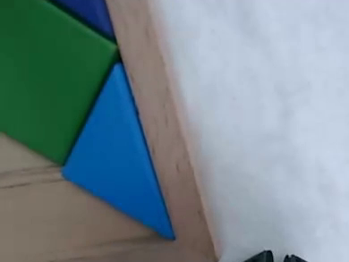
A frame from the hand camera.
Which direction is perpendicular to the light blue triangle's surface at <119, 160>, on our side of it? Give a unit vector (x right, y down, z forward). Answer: (-0.30, 0.19, -0.93)
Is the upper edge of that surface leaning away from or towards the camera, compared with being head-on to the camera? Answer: Towards the camera.
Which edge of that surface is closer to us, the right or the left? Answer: The right edge.
